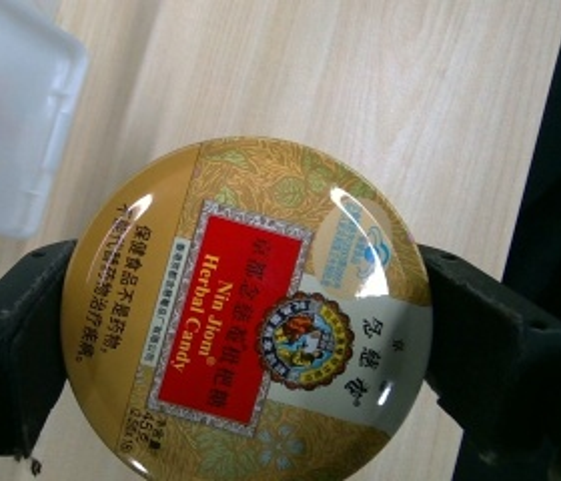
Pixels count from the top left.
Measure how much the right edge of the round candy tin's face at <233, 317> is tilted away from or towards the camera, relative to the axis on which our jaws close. Towards by 1°.
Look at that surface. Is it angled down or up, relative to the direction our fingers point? Up.
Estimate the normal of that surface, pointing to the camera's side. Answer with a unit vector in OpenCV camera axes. (0.17, 0.02, -0.99)
